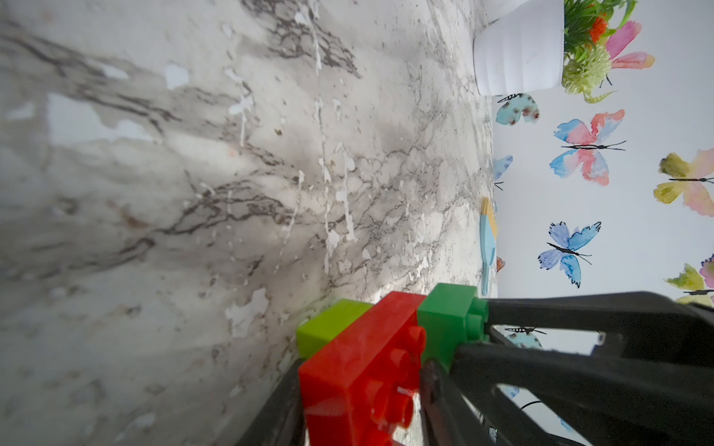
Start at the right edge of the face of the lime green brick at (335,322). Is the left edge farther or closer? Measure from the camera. farther
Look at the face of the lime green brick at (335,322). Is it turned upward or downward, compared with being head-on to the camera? up
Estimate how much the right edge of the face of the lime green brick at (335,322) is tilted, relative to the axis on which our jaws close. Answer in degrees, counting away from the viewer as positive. -7
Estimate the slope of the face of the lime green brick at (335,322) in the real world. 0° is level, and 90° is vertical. 89°
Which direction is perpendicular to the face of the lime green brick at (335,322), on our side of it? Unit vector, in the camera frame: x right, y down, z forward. (-0.13, -0.99, -0.11)
